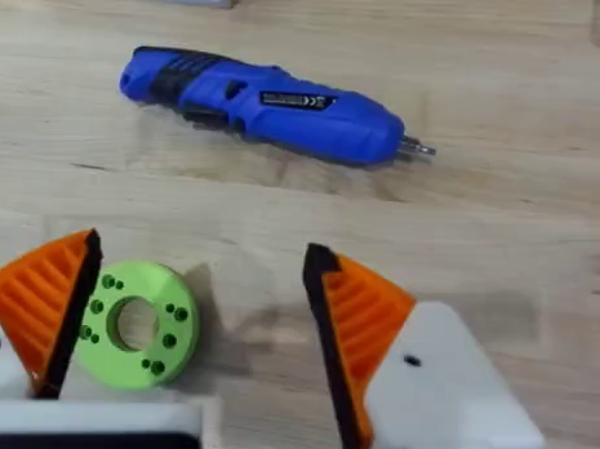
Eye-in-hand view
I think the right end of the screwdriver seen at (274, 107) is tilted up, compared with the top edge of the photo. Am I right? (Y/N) N
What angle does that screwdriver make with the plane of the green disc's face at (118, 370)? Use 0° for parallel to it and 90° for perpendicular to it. 2°
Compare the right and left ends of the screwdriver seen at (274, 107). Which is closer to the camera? the right end
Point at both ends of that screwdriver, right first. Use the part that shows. (434, 156) and (124, 61)
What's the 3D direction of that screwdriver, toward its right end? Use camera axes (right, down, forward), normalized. (0.93, 0.36, -0.08)
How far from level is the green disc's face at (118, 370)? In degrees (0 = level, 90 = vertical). 0°
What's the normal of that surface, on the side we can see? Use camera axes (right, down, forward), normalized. (0.04, -0.21, -0.98)
